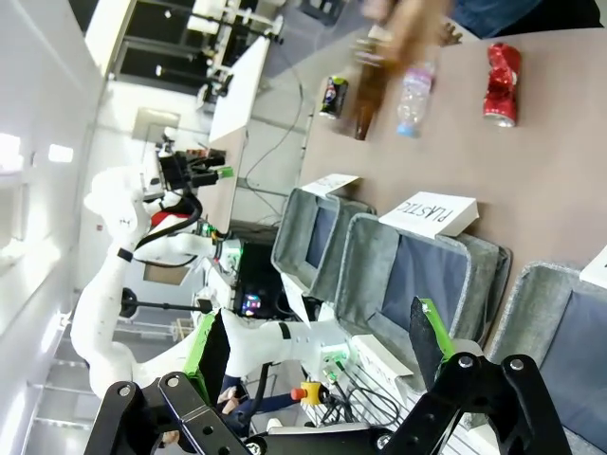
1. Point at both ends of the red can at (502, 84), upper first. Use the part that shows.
(506, 44) and (497, 125)
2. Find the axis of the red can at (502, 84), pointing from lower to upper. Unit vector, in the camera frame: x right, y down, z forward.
[0.23, -0.97, -0.10]
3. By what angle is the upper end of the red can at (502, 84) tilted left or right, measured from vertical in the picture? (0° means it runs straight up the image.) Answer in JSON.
{"direction": "right", "degrees": 6}
